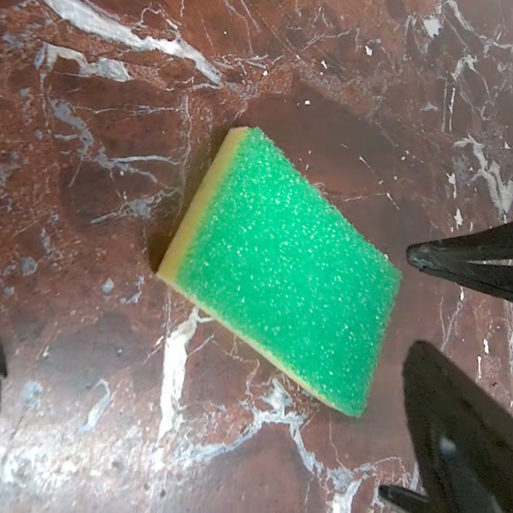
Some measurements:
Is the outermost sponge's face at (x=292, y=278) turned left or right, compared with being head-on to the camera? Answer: Right.
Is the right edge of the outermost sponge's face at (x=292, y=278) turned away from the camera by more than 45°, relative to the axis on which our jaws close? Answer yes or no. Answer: No.
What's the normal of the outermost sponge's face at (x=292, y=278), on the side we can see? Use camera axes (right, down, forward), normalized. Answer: (0.62, 0.10, -0.78)
